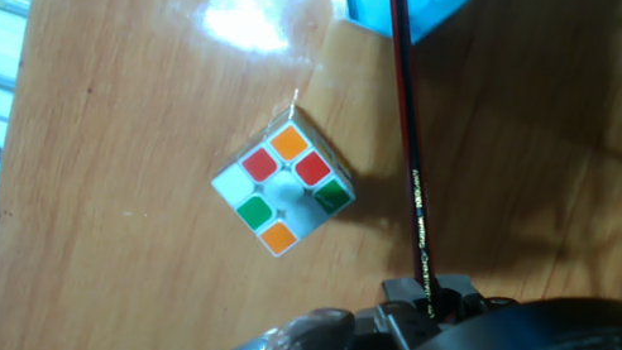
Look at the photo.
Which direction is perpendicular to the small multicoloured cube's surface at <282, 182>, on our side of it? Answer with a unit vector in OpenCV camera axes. (0.00, 0.25, -0.97)
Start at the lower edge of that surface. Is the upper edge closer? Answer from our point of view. yes
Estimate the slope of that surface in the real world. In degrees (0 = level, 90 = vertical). 1 degree
